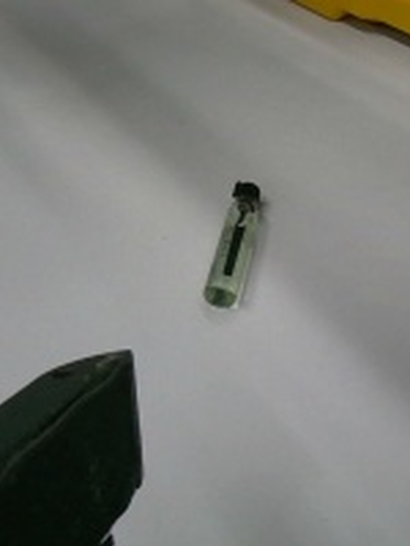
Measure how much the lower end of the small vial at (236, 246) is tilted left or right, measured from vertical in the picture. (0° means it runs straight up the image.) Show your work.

Ends: lower (220, 307); upper (252, 184)
Result: 15 degrees left

